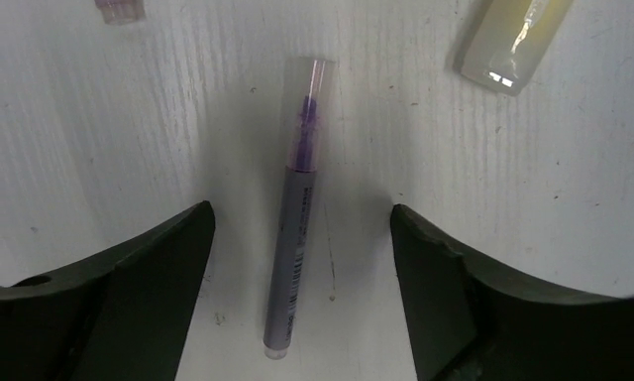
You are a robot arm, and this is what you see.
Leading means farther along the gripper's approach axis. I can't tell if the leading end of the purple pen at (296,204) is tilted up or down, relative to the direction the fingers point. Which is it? Up
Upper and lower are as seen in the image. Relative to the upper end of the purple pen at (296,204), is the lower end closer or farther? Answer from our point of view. Farther
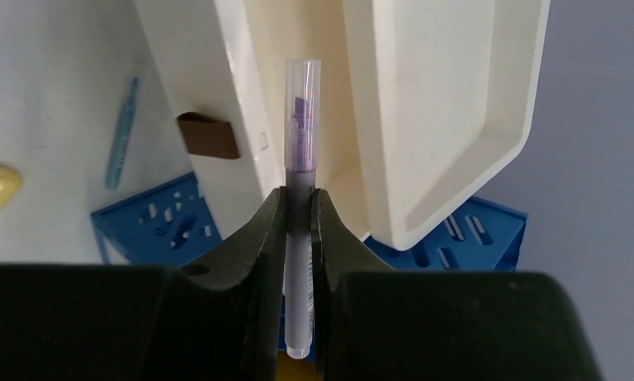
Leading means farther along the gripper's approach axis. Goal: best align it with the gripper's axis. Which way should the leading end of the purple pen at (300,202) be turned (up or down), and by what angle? Turn it 52 degrees down
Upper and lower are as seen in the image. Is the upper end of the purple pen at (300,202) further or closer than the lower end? Closer
